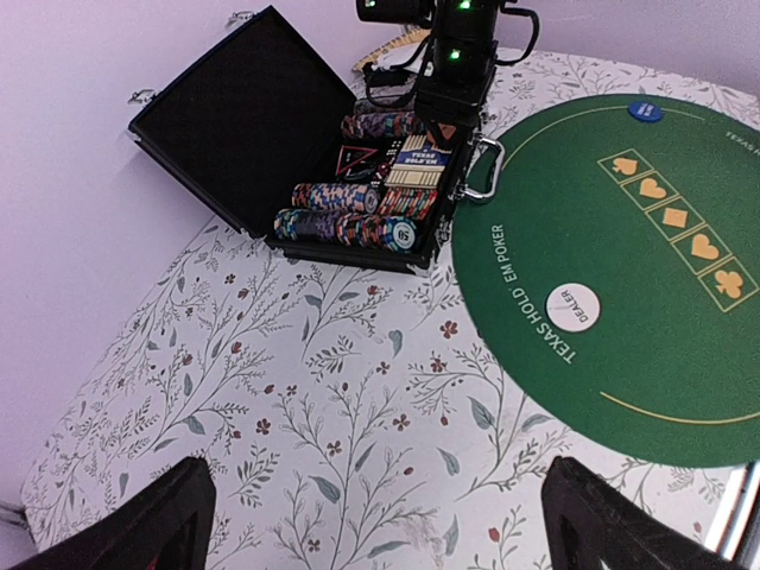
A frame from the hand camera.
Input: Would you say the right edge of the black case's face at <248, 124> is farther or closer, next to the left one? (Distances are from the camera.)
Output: Farther
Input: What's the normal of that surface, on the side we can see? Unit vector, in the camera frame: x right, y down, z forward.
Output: (0.70, -0.07, -0.71)
